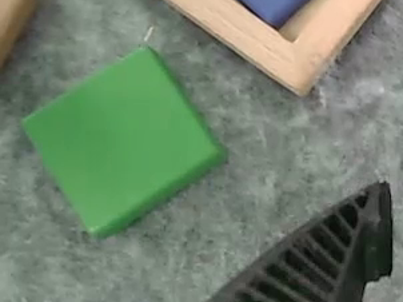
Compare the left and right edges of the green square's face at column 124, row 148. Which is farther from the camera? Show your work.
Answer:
Normal (right, down, forward): x=-0.27, y=-0.11, z=-0.96
Result: Left.
